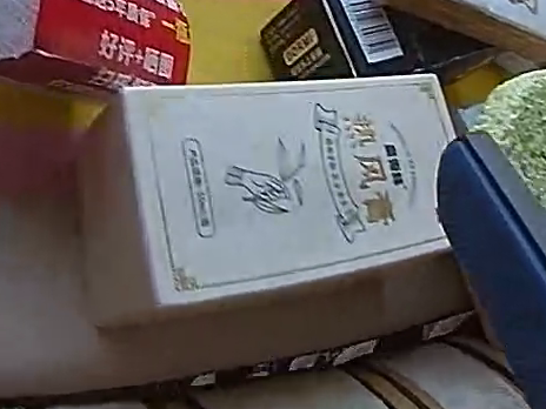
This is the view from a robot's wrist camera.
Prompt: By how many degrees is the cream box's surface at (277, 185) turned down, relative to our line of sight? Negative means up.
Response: -16

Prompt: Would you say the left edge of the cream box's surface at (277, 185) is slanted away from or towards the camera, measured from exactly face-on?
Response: towards

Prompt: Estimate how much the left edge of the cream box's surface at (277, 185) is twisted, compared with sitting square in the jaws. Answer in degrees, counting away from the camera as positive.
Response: -22

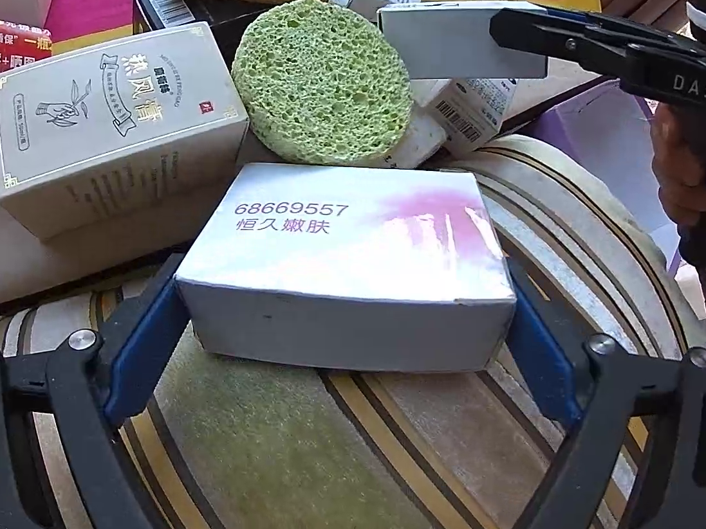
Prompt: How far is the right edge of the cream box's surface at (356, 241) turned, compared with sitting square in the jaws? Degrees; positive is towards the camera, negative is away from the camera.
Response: 1

